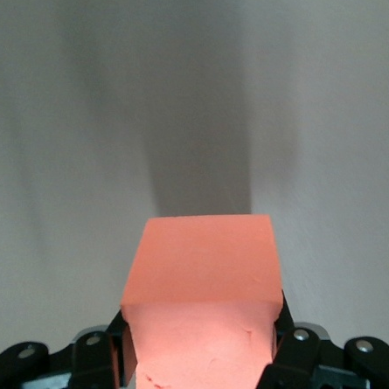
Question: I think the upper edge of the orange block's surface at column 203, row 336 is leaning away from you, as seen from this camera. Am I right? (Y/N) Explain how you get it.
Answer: Normal (right, down, forward): (-0.10, 0.32, -0.94)
Result: N

